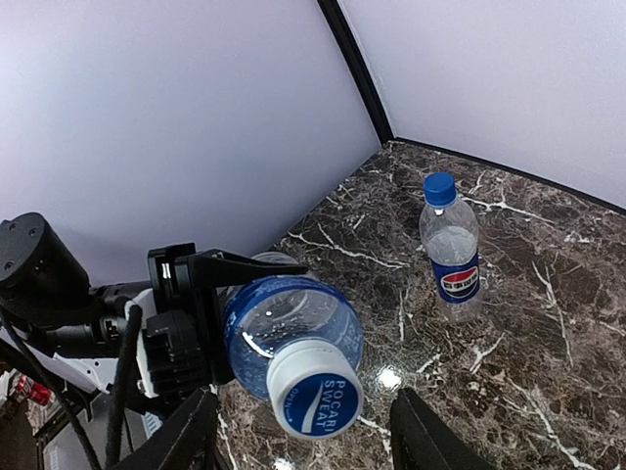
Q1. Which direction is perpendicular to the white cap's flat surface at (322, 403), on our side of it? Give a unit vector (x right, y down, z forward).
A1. [0.17, 0.06, -0.98]

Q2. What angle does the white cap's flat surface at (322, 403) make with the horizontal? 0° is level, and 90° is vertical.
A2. 59°

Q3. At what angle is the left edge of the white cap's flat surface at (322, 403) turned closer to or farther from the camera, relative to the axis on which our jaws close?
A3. 9° closer

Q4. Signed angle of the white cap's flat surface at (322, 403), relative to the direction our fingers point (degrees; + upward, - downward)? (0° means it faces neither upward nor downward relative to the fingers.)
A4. 22

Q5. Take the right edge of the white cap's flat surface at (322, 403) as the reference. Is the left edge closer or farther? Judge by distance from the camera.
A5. closer

